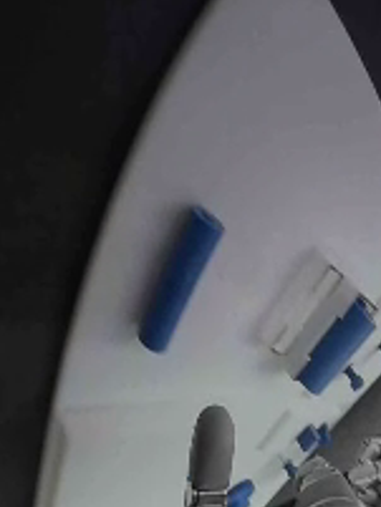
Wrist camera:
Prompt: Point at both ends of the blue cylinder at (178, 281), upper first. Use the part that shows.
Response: (212, 216) and (148, 347)

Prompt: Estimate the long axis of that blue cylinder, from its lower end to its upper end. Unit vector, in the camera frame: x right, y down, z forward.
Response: [0.49, -0.80, -0.34]

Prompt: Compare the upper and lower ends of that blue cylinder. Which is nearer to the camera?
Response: Upper

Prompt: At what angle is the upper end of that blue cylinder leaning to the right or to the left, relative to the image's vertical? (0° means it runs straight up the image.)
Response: 26 deg right

